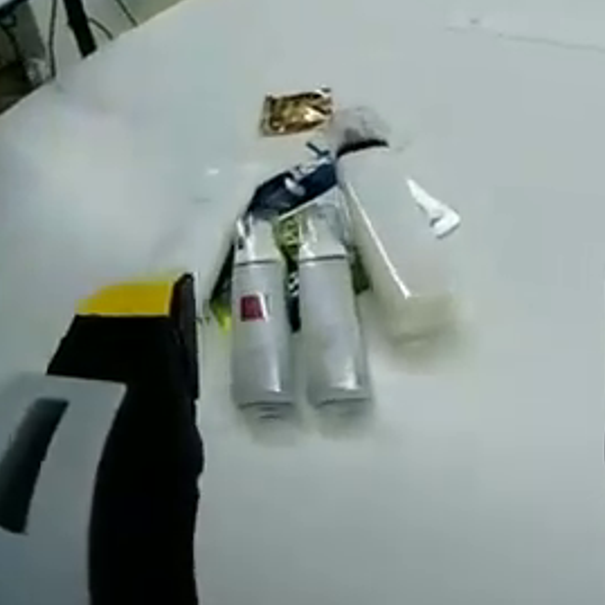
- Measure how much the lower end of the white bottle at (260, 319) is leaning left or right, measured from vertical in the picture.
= 2° right.
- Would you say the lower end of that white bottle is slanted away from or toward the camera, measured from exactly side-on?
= Toward the camera.
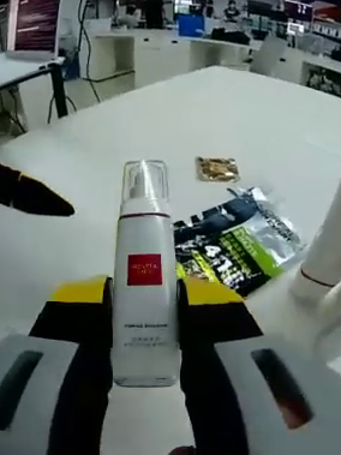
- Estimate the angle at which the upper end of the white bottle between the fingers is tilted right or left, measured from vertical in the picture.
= 1° left.
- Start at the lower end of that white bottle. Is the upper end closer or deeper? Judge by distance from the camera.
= Deeper.
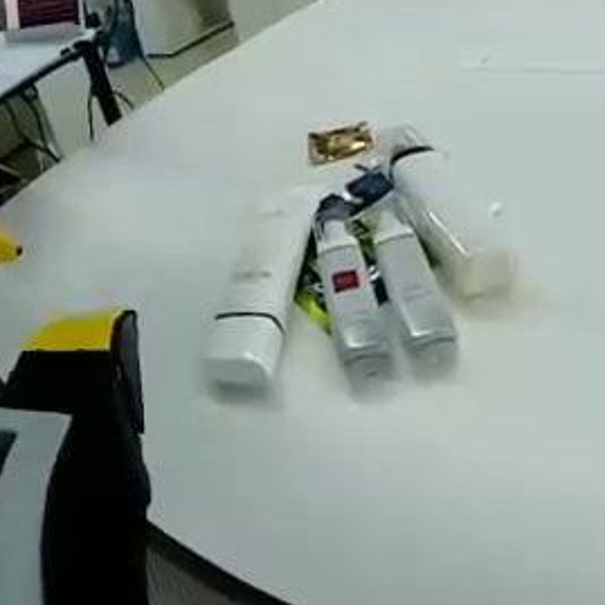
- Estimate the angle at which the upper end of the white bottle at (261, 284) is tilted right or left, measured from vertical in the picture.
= 16° right.
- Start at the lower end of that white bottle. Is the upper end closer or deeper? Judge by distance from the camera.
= Deeper.
